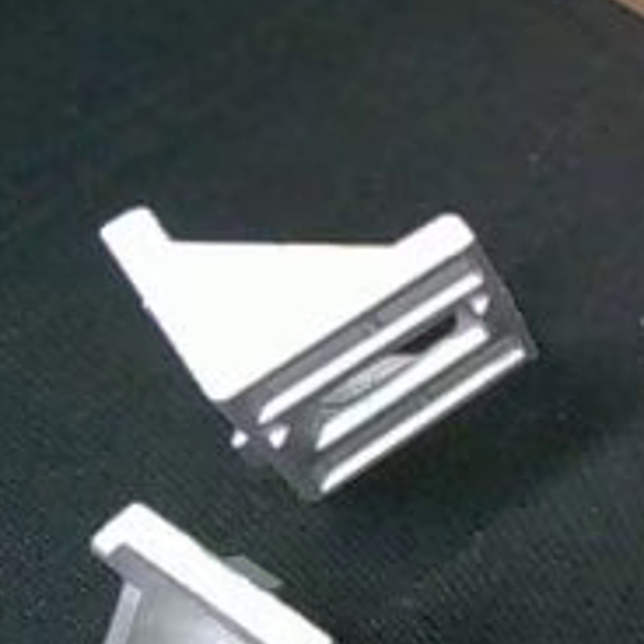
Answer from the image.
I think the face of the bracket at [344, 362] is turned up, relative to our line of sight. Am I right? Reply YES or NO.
NO

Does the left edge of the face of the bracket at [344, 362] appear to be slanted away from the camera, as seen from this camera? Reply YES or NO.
NO

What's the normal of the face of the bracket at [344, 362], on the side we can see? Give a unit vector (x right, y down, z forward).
[0.43, 0.64, -0.64]

